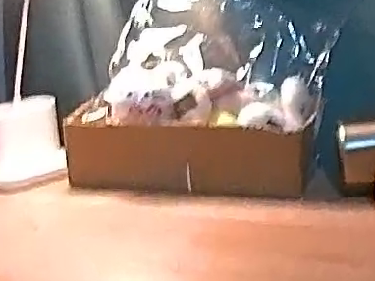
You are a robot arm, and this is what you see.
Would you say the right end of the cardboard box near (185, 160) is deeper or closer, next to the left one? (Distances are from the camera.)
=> Closer.
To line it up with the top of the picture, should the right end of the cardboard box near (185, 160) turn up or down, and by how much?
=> Turn it 3 degrees up.
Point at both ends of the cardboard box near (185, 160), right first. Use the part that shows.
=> (310, 167) and (61, 156)
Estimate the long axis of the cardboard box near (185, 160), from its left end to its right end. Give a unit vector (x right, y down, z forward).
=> x=0.93, y=0.05, z=-0.36
